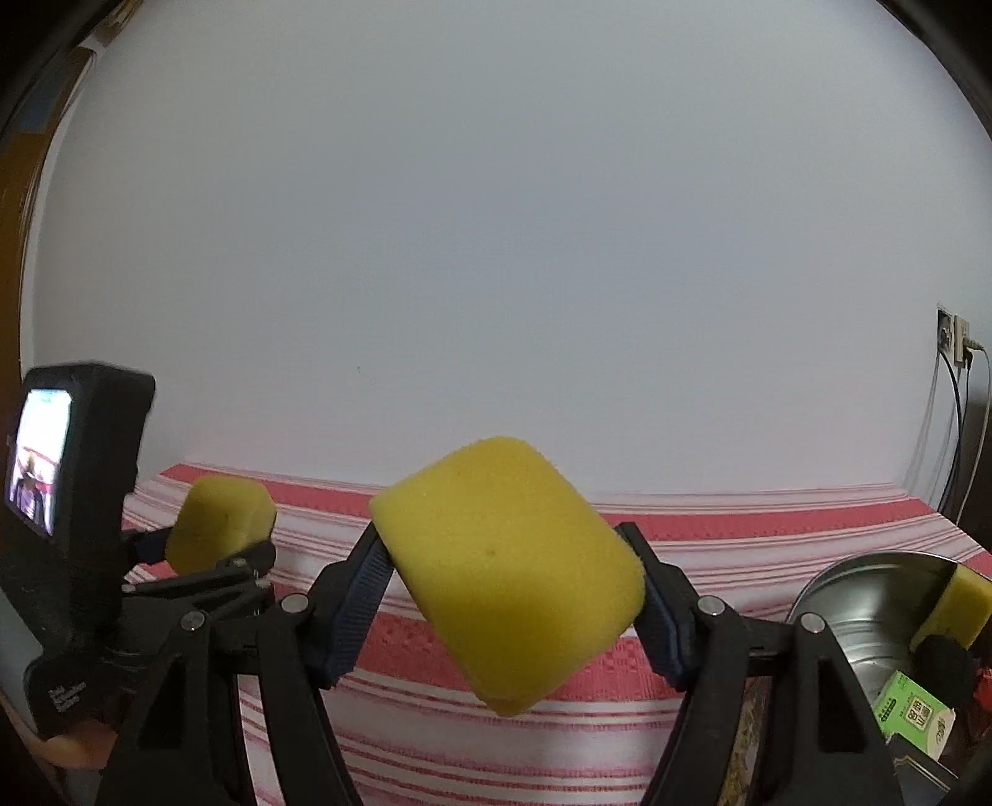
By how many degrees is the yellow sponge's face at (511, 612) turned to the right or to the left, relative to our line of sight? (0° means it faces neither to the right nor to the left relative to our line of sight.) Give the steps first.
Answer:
Normal (right, down, forward): (-0.09, -0.42, -0.90)
Result: To the left by 3 degrees
